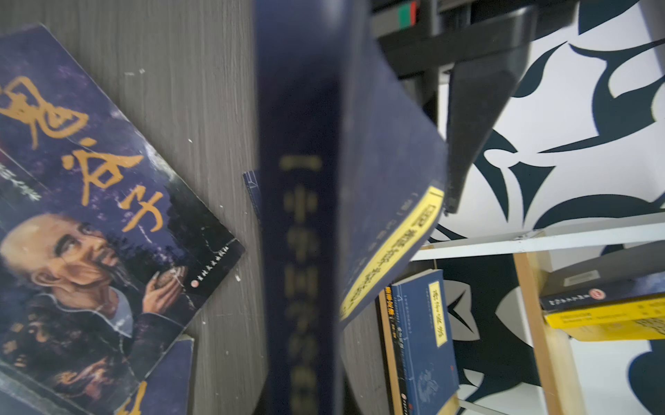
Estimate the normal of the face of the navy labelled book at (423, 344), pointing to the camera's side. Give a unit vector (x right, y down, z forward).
(0.64, -0.17, -0.75)
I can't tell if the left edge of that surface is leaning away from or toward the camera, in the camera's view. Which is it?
Toward the camera
